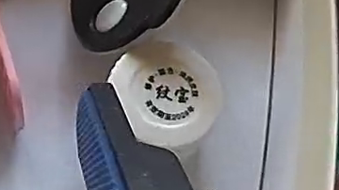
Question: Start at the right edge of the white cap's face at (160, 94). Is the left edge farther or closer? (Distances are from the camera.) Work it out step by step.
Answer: Normal (right, down, forward): [0.27, -0.35, -0.90]
Result: closer

